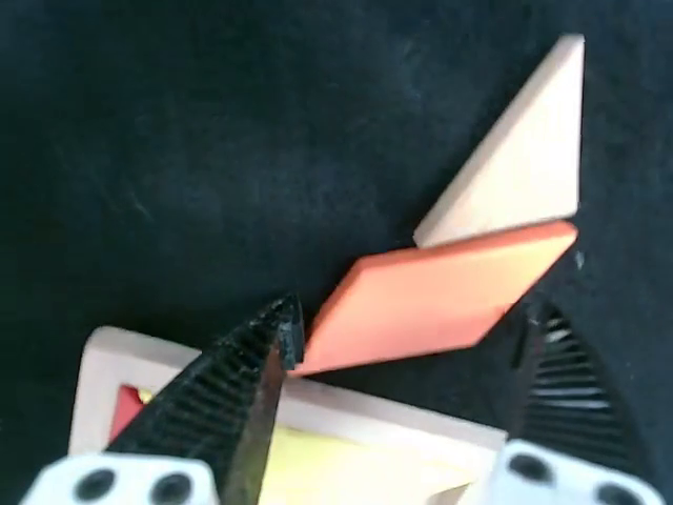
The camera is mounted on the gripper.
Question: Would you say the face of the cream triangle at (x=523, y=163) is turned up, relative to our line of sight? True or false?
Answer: false

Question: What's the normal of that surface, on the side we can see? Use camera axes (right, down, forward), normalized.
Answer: x=0.06, y=0.46, z=-0.89

